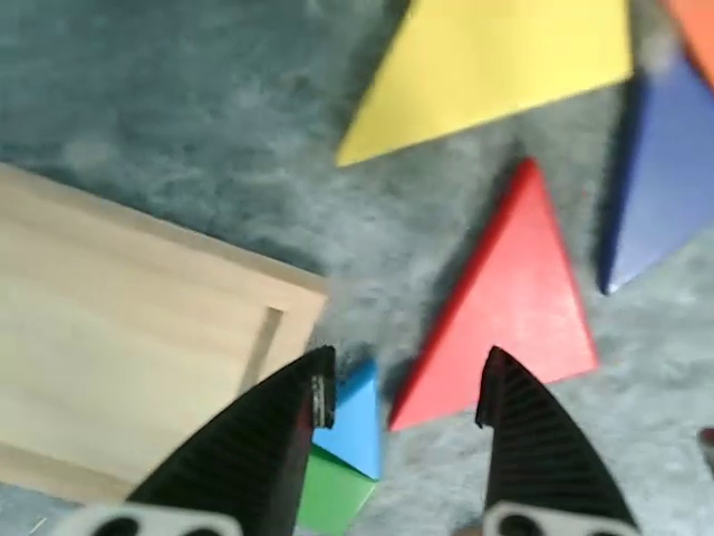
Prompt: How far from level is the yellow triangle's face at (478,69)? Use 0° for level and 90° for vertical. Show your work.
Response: Normal (right, down, forward): x=-0.03, y=0.47, z=-0.88
Up: x=-0.03, y=0.47, z=-0.88
Result: 0 degrees

